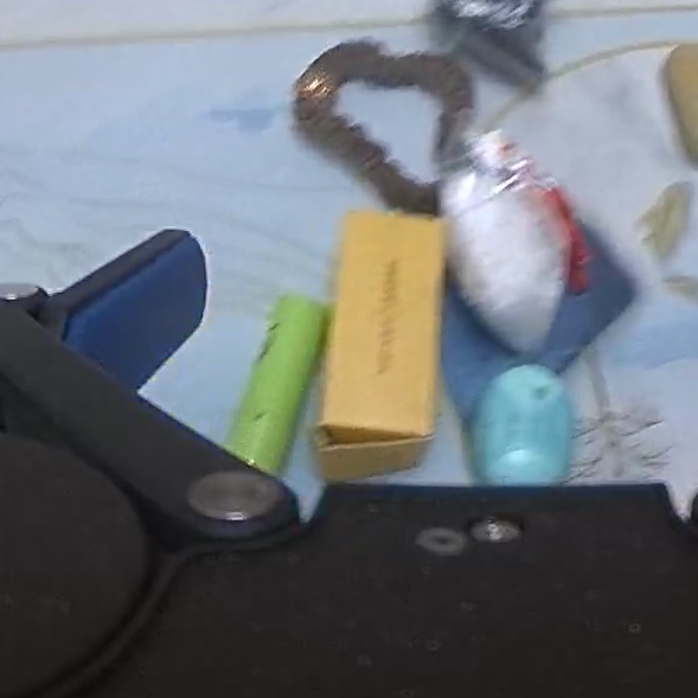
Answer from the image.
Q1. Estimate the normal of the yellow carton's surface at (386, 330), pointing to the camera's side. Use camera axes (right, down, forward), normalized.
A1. x=0.10, y=-0.35, z=-0.93

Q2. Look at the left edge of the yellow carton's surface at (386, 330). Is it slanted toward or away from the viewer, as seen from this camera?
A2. toward the viewer

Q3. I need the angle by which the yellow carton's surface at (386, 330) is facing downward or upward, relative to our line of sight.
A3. 22 degrees upward

